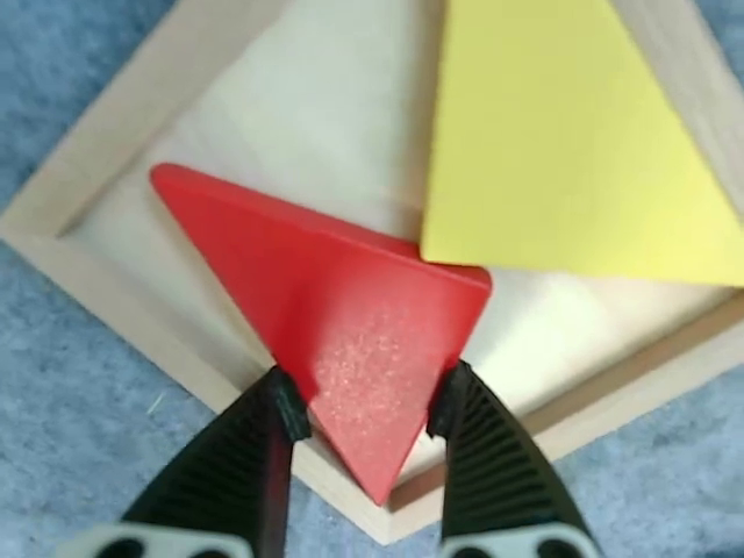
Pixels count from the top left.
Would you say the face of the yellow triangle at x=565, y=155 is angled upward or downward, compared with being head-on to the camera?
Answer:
Down
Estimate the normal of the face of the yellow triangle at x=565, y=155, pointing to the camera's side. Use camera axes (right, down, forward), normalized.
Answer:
(-0.06, 0.47, -0.88)
